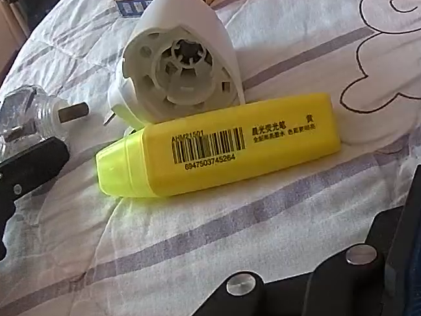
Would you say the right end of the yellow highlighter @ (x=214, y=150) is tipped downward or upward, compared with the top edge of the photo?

Up.

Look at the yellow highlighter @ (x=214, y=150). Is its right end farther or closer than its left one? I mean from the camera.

Closer.

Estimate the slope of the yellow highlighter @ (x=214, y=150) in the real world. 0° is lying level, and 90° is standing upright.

4°.

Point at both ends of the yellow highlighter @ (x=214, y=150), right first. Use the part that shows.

(x=335, y=121) and (x=97, y=177)

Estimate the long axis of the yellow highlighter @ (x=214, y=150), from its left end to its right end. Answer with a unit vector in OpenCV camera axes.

x=0.90, y=-0.22, z=-0.38

